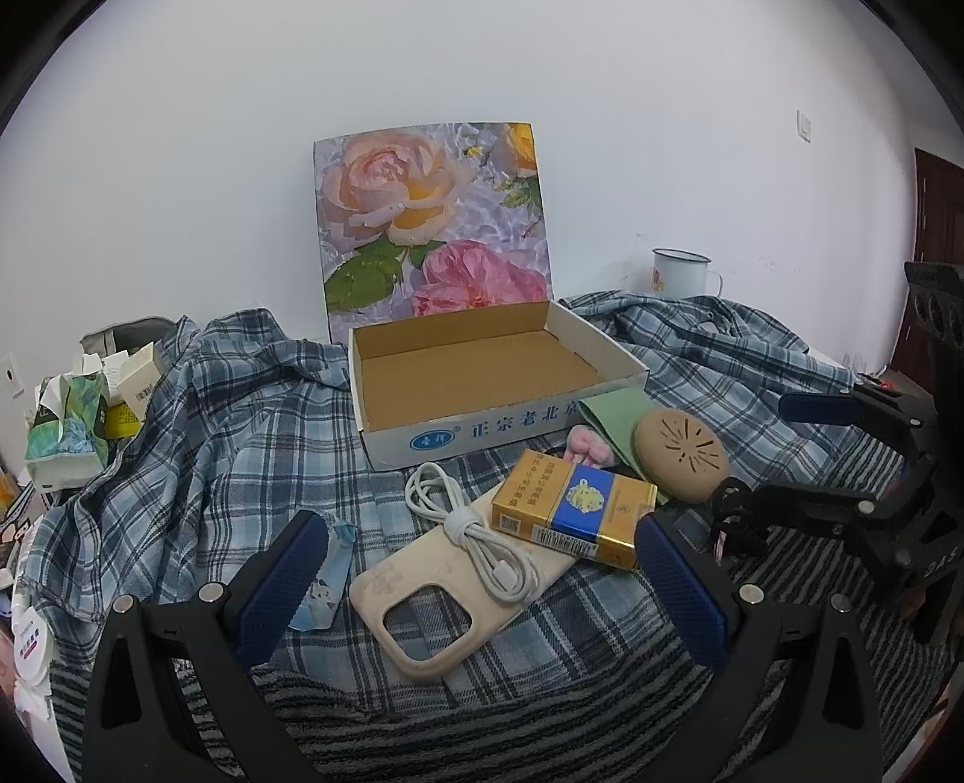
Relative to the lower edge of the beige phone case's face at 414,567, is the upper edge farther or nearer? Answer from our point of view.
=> Farther.
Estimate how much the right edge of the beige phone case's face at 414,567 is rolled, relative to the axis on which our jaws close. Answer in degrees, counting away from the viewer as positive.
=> -6
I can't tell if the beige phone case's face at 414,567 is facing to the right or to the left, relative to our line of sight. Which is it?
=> To the left.
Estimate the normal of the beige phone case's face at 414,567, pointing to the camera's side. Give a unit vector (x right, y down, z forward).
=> x=-0.09, y=-0.85, z=-0.52
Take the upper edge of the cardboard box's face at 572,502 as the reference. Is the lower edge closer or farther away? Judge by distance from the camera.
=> Closer.
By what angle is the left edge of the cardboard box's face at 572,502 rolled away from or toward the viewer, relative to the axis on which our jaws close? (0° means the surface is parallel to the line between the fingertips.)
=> 1 deg toward the viewer.
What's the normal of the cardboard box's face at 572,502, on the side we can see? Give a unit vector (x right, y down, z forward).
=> x=0.02, y=-0.86, z=-0.51
